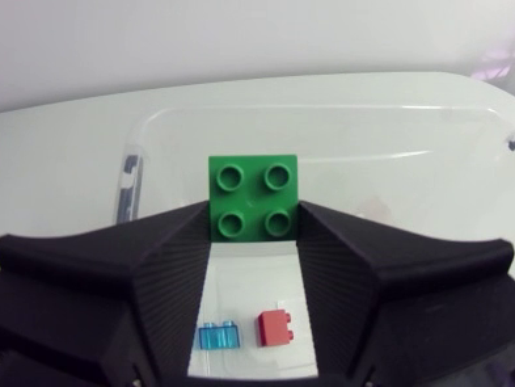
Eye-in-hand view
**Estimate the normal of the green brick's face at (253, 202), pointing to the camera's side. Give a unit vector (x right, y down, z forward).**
(0.01, 0.14, -0.99)

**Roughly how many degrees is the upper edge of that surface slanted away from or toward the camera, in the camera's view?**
Toward by 10 deg.

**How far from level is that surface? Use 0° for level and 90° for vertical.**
40 deg.

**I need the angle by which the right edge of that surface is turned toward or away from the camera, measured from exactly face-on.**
0 deg.

